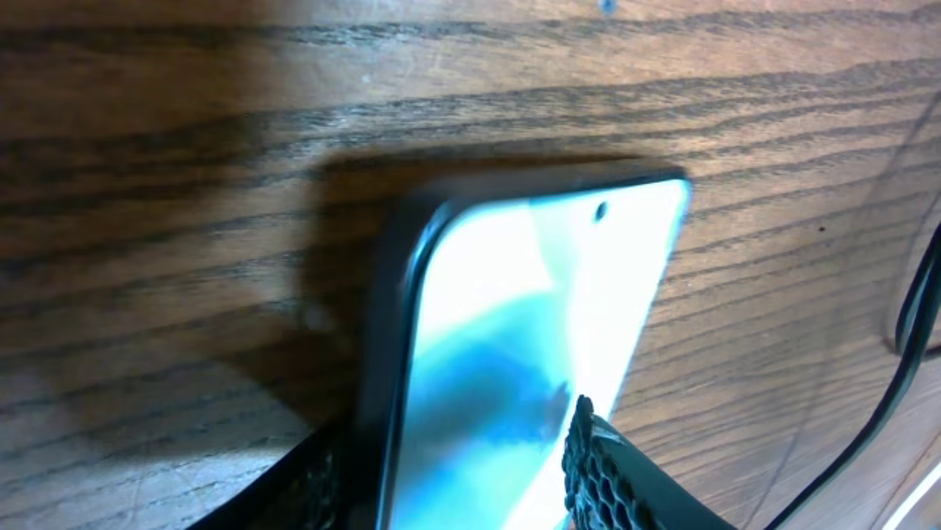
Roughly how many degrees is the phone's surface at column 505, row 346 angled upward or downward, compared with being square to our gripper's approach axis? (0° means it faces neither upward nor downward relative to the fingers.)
2° down.
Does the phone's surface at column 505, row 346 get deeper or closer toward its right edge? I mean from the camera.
Deeper.
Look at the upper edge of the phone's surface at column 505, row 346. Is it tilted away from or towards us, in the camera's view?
Towards.
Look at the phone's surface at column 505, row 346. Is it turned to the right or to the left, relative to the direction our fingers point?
Right.
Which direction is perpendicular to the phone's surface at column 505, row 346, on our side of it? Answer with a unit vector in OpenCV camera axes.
x=0.46, y=0.41, z=-0.78
